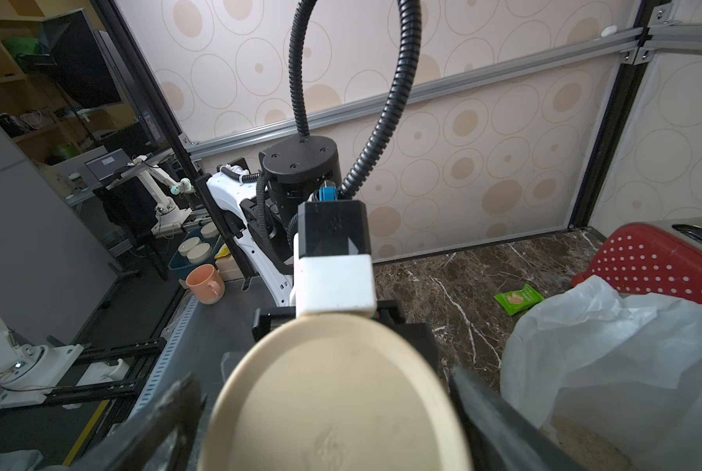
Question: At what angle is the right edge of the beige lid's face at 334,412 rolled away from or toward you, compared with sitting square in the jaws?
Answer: Toward me by 7 degrees.

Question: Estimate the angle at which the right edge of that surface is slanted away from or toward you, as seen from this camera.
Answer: Toward me by 5 degrees.

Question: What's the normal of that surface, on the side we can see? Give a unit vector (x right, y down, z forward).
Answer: x=-0.04, y=-0.53, z=-0.85

